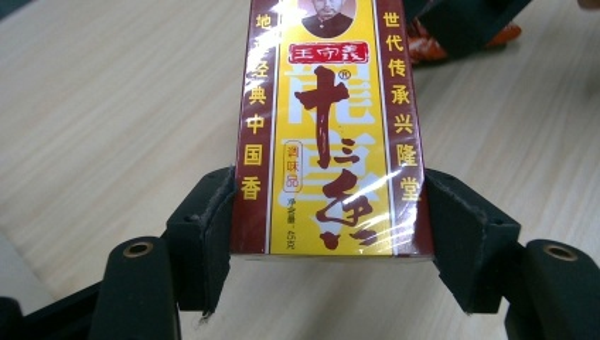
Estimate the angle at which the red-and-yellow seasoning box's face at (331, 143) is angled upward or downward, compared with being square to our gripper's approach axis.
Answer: Upward by 35°.
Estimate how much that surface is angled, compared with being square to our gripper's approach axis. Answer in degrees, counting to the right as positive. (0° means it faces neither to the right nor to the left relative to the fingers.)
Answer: -2
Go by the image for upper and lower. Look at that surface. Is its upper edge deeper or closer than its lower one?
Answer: Deeper.
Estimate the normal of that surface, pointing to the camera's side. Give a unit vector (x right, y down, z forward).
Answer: x=-0.04, y=-0.31, z=-0.95
